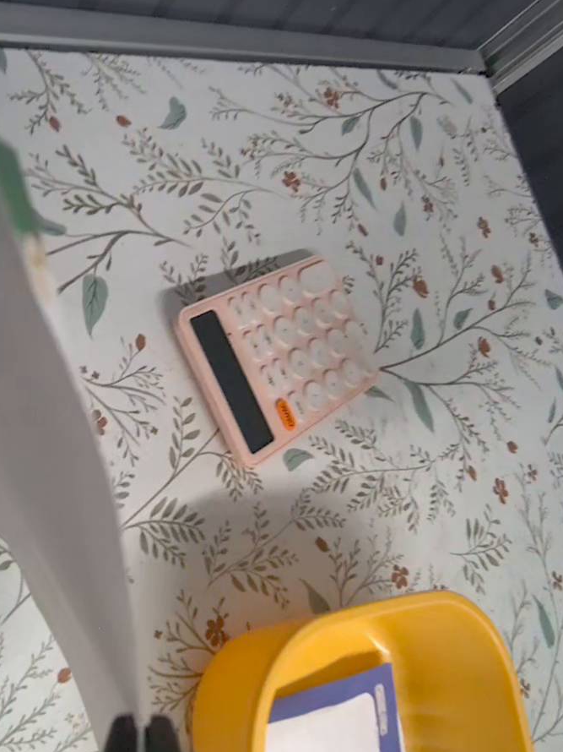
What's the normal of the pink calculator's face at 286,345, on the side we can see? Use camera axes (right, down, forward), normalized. x=0.68, y=-0.29, z=-0.67
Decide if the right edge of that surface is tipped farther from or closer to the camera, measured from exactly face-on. farther from the camera
